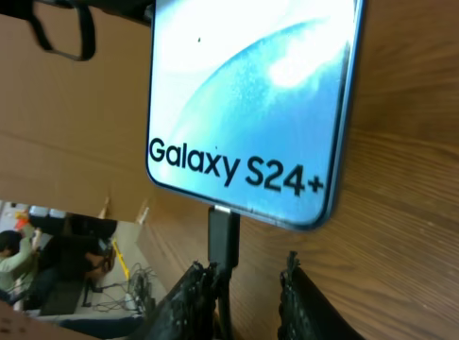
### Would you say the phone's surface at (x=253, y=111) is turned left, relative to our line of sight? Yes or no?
Yes

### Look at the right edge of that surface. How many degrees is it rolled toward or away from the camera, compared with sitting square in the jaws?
32 degrees toward

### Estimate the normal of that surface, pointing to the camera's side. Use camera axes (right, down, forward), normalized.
(-0.59, 0.06, -0.81)

